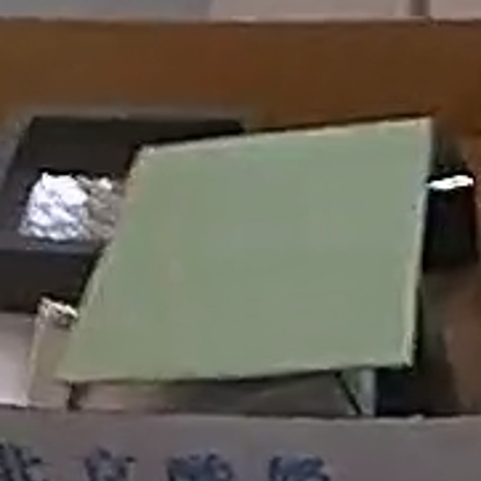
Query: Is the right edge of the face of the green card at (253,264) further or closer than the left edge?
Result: Closer.
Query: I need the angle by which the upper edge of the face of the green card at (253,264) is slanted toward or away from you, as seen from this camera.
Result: Away by 55°.
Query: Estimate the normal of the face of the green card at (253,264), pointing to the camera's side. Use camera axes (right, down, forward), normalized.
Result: x=-0.20, y=-0.81, z=-0.55
